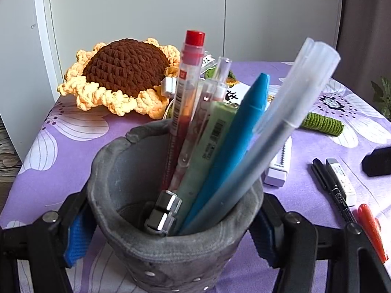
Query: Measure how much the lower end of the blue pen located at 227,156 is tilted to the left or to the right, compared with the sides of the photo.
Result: Left by 29 degrees.
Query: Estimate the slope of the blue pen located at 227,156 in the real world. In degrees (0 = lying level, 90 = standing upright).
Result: 67 degrees.
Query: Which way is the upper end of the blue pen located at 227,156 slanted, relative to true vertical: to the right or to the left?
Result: Right.
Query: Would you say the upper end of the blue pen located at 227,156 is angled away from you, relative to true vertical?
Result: Yes.
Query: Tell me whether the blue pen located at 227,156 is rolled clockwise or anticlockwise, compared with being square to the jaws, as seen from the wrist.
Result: Clockwise.
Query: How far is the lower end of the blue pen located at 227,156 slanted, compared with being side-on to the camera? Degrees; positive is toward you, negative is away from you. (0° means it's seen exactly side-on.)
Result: -29
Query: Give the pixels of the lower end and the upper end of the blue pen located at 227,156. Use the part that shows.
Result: 180,233 and 268,75
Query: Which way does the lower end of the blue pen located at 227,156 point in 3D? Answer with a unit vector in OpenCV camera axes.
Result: x=-0.39, y=0.81, z=0.43
